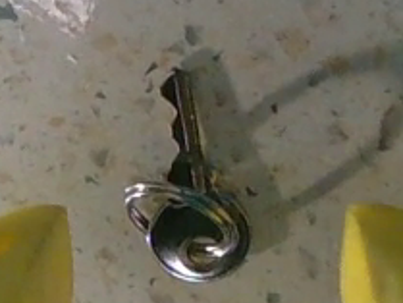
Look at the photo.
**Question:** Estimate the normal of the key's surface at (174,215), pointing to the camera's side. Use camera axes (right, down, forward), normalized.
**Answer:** (-0.20, 0.39, -0.90)

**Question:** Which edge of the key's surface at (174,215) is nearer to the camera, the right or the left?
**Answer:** right

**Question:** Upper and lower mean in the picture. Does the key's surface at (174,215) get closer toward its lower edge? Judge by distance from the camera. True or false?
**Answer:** false

